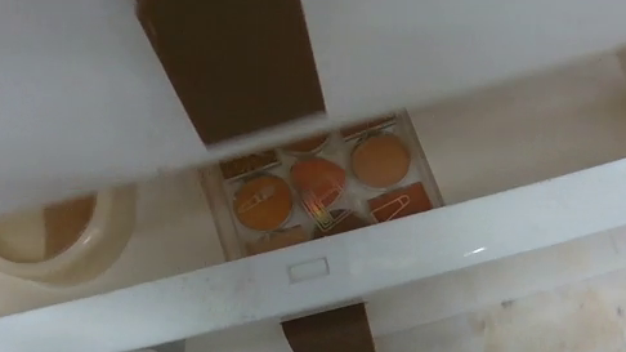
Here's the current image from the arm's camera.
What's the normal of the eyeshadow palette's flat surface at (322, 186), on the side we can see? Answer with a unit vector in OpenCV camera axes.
x=-0.06, y=-0.34, z=-0.94

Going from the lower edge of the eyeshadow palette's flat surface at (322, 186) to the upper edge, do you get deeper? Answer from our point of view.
Yep.

